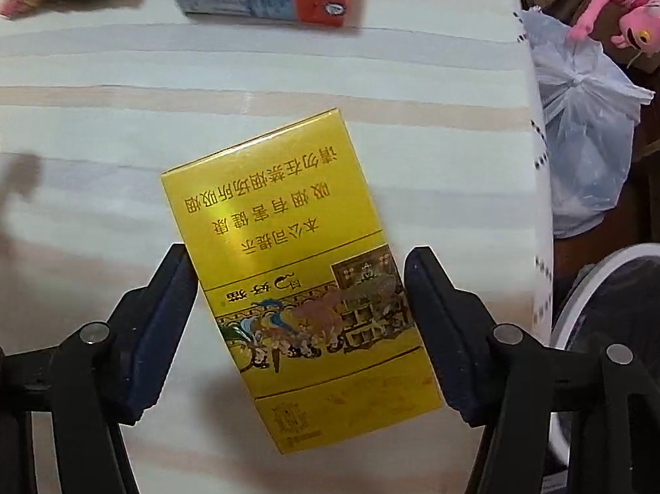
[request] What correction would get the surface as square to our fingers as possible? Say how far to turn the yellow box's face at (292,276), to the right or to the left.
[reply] 0°
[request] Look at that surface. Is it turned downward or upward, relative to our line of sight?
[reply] down
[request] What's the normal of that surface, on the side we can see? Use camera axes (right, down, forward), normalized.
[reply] x=0.07, y=0.09, z=-0.99
